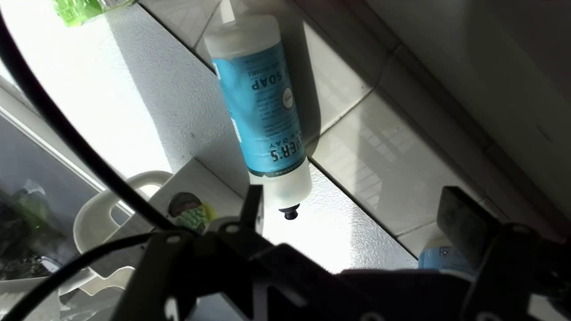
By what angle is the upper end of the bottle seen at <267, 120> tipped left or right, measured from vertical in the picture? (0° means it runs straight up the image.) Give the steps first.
Ends: upper <238, 12>; lower <292, 219>
Result: 15 deg left
